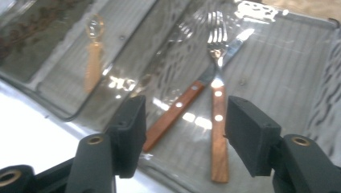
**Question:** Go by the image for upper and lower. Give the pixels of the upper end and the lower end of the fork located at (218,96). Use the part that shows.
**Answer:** (217,11) and (219,181)

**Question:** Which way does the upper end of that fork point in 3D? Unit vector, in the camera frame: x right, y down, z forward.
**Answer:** [0.11, -0.90, 0.43]

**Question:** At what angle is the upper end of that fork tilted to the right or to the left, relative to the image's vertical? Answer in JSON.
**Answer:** {"direction": "left", "degrees": 1}

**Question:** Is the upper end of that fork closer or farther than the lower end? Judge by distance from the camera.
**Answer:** Farther.

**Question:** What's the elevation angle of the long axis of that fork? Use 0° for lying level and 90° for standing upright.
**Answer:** 4°.

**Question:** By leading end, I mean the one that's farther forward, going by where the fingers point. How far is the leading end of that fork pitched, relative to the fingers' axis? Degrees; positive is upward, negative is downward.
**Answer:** 46

